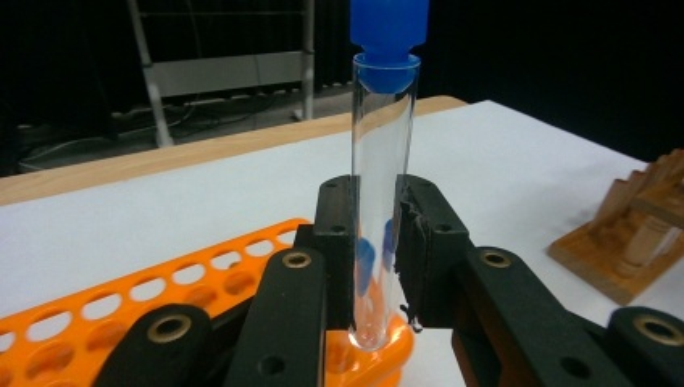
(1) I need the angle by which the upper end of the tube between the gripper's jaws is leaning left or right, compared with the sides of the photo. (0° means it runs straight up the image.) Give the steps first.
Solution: Ends: upper (387, 54); lower (368, 350)
Result: Right by 4 degrees
